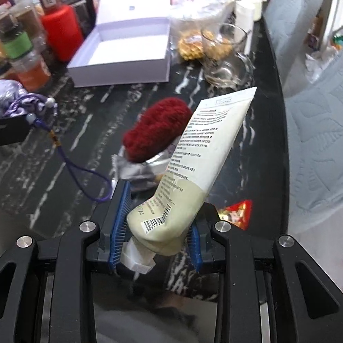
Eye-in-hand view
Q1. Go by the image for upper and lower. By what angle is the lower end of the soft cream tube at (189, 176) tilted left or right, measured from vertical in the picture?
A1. 28° left

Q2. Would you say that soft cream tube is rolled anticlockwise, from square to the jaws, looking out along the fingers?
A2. No

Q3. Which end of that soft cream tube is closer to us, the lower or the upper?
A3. Lower

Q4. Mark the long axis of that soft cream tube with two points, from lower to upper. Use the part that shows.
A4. (132, 271) and (237, 77)

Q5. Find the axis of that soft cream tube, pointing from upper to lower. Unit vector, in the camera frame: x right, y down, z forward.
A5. x=-0.48, y=0.87, z=-0.11

